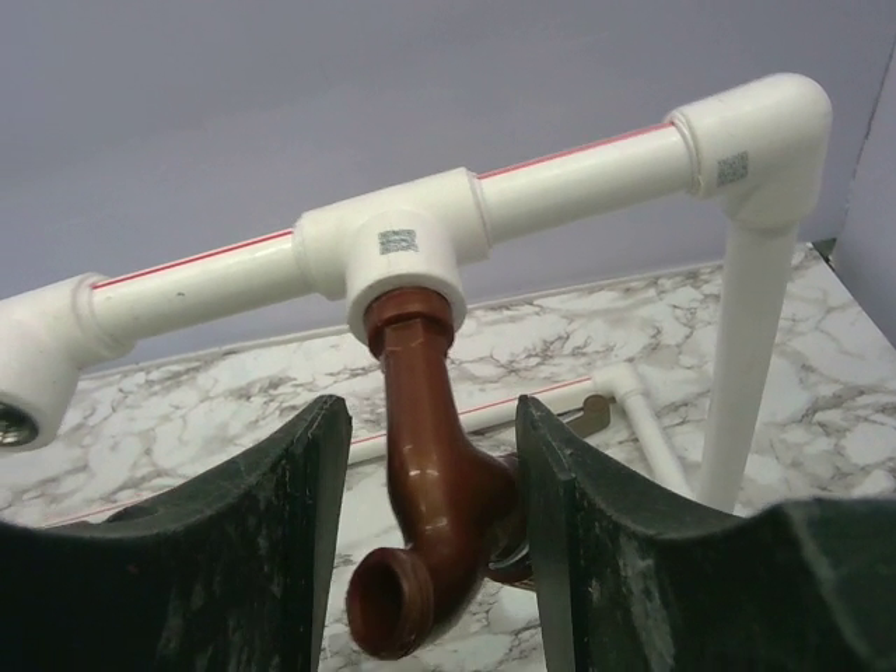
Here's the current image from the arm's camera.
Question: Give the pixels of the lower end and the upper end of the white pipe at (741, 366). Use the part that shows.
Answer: (713, 507) and (768, 221)

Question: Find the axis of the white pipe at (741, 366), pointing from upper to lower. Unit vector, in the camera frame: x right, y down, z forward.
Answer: [0.26, 0.67, 0.70]

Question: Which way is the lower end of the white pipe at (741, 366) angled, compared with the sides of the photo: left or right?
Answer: left

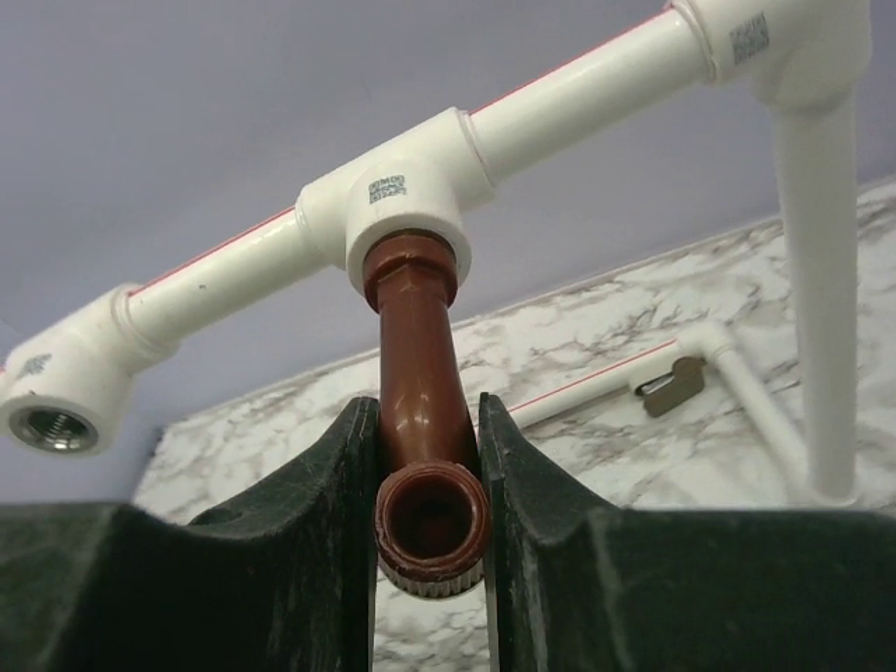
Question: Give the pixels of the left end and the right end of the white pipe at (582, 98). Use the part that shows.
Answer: (479, 150) and (699, 38)

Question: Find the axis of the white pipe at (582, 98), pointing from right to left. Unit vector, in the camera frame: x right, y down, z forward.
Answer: [-0.89, 0.40, 0.21]

